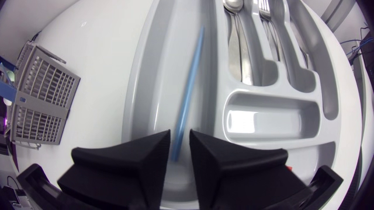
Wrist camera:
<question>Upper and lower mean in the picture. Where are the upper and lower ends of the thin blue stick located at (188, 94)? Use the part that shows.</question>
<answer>(203, 27) and (172, 160)</answer>
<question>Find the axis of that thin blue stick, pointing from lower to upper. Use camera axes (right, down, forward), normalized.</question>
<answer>(0.22, -0.95, 0.21)</answer>
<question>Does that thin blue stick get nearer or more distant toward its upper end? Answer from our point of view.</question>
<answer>More distant.</answer>
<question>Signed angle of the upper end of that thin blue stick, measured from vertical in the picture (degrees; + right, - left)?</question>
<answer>13</answer>
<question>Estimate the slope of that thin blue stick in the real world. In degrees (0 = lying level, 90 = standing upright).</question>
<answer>1 degree.</answer>
